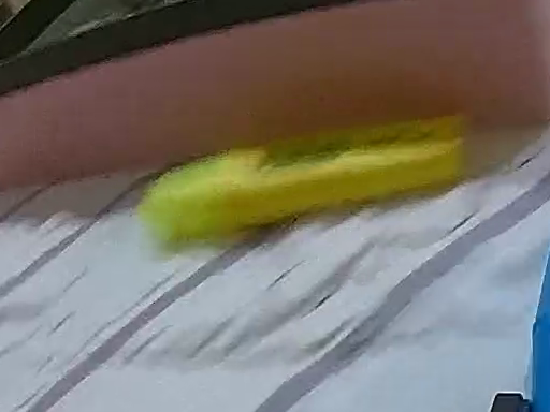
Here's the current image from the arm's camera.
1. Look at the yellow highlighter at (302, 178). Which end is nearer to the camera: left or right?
the right end
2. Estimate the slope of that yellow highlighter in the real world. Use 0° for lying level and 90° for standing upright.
1 degree
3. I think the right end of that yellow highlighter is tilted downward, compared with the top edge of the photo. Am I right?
no
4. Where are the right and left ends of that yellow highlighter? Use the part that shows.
(466, 143) and (141, 217)
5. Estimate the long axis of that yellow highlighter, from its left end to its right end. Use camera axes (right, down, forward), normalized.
(0.90, -0.19, -0.40)
